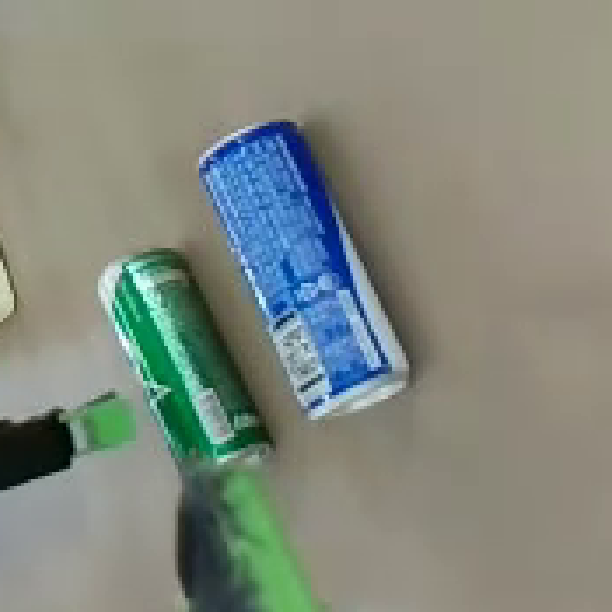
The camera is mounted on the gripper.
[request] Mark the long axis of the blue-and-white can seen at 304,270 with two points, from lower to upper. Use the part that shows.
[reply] 365,409 and 240,132
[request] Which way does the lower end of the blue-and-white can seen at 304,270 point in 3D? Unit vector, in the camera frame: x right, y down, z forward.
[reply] x=0.41, y=0.89, z=-0.22
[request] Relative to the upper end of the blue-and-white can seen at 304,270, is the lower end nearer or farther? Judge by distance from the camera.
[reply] Nearer
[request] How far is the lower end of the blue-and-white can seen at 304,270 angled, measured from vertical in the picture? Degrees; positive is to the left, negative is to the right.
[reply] -24
